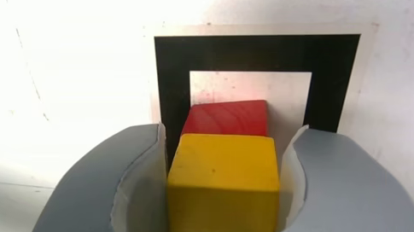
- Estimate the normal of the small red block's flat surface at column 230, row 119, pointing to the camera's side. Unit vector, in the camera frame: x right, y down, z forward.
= x=-0.09, y=-0.86, z=-0.49
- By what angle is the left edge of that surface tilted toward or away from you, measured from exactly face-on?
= 6° away
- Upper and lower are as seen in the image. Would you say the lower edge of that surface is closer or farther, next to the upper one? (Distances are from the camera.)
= closer
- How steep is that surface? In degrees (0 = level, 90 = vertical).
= 87°
